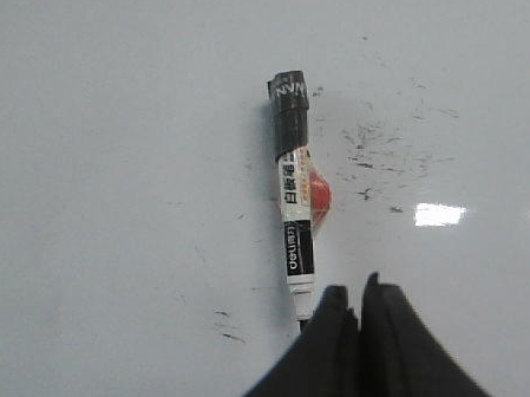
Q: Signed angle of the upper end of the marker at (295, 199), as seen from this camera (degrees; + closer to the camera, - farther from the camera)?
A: -6
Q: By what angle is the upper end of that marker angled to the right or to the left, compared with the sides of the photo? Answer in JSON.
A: {"direction": "left", "degrees": 4}
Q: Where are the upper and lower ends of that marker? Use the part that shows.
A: (286, 71) and (304, 327)
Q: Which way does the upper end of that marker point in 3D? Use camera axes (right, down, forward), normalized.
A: (-0.06, -0.99, 0.11)
